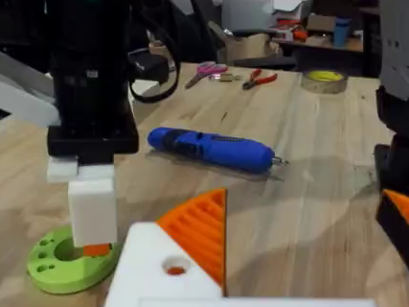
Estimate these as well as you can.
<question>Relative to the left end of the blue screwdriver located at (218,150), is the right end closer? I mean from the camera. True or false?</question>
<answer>True</answer>
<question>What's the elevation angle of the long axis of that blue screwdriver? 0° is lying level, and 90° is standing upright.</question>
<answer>1°</answer>
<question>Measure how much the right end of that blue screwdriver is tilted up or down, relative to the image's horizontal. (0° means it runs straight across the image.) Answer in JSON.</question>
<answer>{"direction": "down", "degrees": 12}</answer>
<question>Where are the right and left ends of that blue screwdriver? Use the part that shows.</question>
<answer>(287,164) and (148,136)</answer>
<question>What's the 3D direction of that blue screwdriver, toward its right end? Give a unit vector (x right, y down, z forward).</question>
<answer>x=0.89, y=0.19, z=-0.42</answer>
